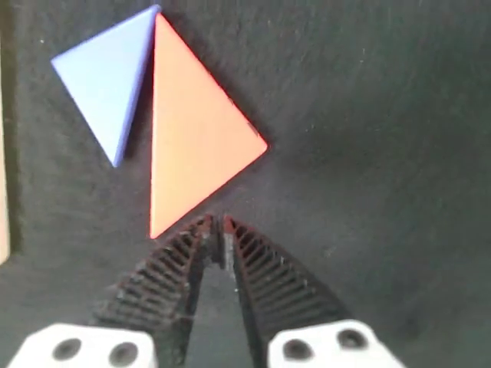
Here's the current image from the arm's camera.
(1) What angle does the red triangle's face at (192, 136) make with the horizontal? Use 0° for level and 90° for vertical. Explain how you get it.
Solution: Normal (right, down, forward): (0.05, 0.33, -0.94)
Up: (0.05, 0.32, -0.95)
Result: 1 degree
